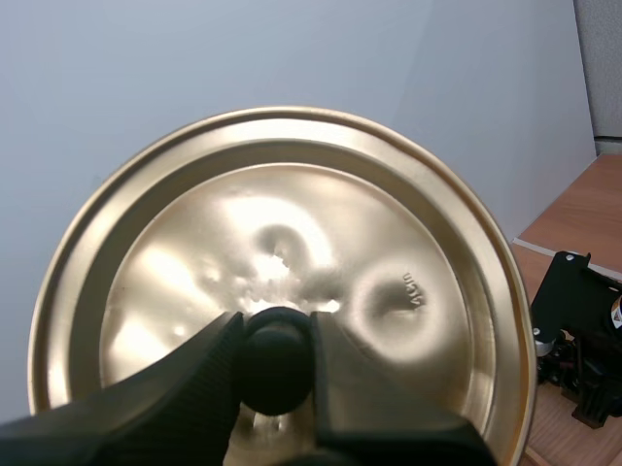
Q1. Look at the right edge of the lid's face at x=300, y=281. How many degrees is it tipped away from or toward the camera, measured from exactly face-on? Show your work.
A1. Normal (right, down, forward): (-0.05, -0.11, -0.99)
Result: 4° toward

